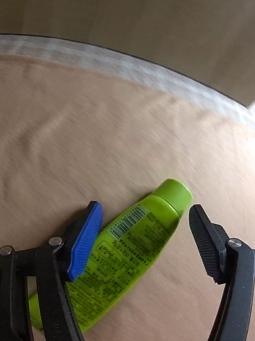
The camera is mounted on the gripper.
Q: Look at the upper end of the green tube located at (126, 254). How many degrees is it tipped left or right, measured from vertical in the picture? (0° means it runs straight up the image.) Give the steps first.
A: Ends: upper (179, 182); lower (68, 321)
Result: right by 39 deg
